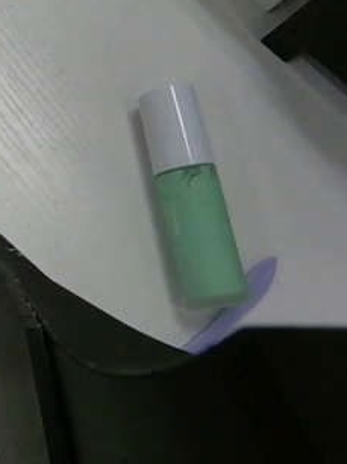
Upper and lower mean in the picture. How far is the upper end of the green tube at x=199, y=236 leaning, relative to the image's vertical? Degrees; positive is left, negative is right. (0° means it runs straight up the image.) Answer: 12
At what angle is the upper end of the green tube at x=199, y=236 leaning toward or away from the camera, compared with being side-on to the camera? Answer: away by 1 degree
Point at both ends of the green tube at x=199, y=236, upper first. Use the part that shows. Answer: x=184, y=167 and x=214, y=308
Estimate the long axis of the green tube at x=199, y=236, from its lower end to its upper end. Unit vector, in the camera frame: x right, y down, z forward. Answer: [-0.17, -0.99, 0.03]
